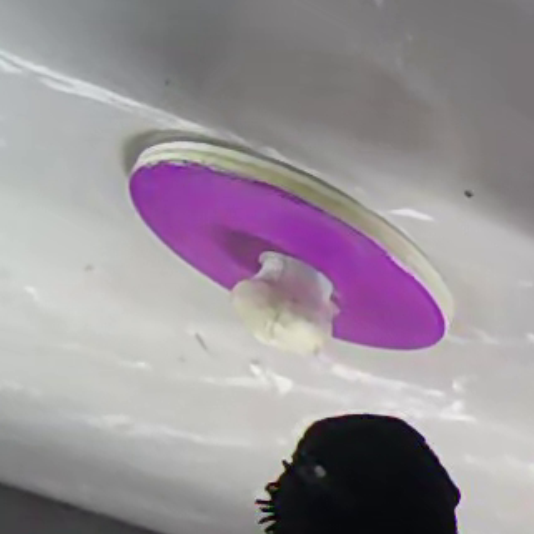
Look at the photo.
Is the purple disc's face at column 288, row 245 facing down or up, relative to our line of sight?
down
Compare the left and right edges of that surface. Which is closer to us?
the right edge
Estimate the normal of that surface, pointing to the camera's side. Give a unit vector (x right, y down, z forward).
x=-0.43, y=0.82, z=-0.38
